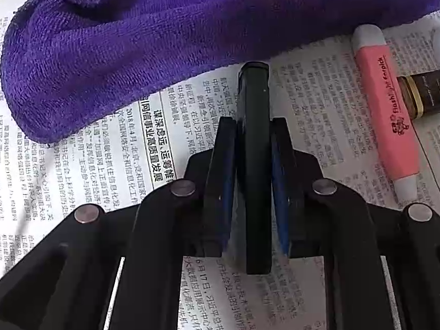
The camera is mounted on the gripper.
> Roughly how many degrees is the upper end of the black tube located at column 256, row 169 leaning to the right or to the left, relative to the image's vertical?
2° left.
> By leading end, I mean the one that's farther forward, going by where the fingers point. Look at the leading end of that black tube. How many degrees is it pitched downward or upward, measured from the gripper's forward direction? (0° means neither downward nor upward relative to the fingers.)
38° up.
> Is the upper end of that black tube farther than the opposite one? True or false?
True.
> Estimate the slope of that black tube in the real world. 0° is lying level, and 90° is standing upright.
8°.
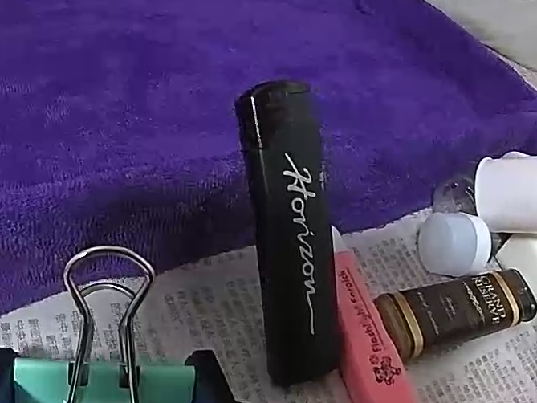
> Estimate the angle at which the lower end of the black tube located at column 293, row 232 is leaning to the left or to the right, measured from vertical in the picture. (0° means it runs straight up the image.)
7° right.
